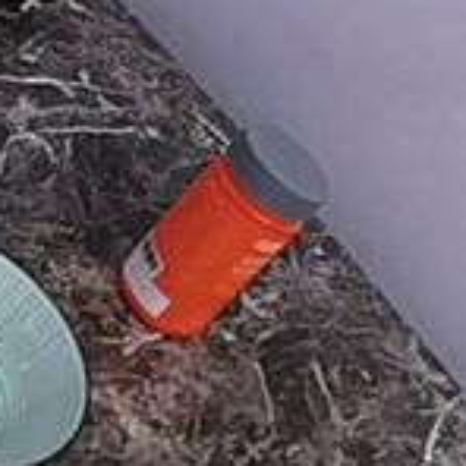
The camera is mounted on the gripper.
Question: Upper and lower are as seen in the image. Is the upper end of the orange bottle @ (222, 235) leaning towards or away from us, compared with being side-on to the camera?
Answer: Towards.

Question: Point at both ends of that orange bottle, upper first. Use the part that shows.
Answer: (303, 149) and (141, 321)

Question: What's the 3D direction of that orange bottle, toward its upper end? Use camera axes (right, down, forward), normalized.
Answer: (0.61, -0.65, -0.45)

